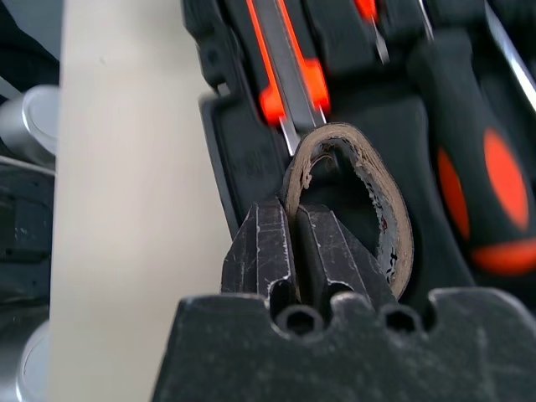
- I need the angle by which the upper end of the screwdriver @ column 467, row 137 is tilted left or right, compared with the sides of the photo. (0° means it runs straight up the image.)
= Left by 20 degrees.
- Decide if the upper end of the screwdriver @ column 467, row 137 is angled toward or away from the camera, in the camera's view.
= Away from the camera.
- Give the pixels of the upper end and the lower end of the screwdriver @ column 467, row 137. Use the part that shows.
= column 417, row 1 and column 516, row 275
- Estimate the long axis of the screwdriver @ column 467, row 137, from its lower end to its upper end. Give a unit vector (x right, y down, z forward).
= [-0.17, -0.95, 0.26]
